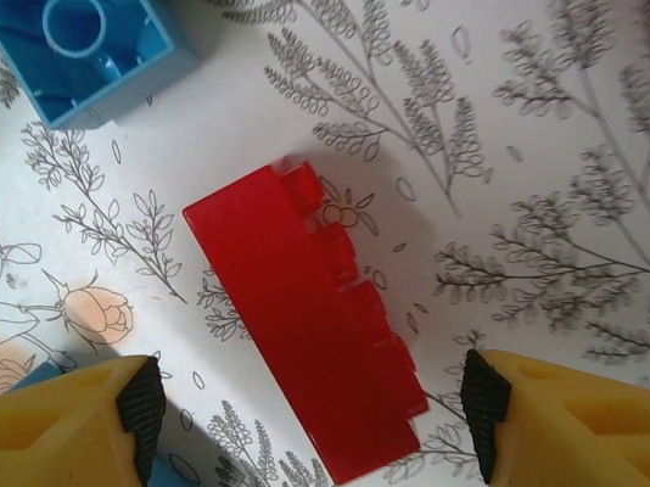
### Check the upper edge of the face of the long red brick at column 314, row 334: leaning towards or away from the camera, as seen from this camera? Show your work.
Normal (right, down, forward): (-0.01, 0.24, -0.97)
Result: Towards the camera

